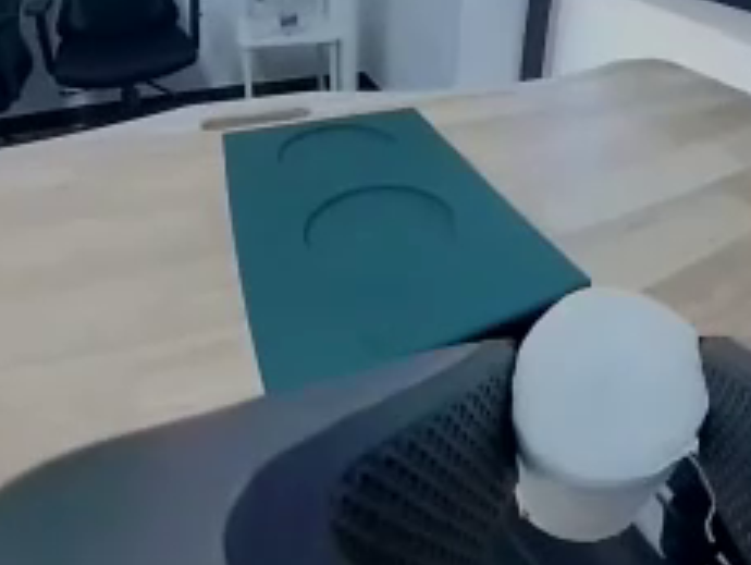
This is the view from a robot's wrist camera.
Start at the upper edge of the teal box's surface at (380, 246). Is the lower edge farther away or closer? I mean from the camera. closer
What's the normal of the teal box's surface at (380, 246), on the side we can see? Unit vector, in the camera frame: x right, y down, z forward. [-0.09, -0.74, -0.66]
